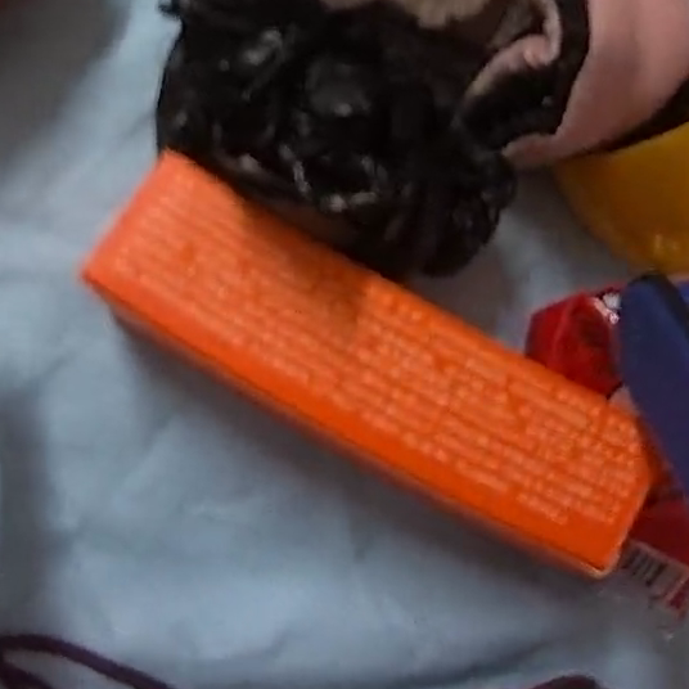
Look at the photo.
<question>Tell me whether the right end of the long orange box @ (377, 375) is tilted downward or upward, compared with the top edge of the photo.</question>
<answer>down</answer>
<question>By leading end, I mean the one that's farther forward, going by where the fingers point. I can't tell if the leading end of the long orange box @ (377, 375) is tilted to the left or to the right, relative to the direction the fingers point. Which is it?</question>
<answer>left</answer>
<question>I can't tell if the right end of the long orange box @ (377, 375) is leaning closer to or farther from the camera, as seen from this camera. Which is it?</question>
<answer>farther</answer>
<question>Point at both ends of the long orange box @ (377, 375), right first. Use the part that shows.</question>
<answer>(647, 513) and (116, 214)</answer>
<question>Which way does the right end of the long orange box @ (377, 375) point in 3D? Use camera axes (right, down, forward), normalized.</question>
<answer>(0.86, 0.51, 0.10)</answer>
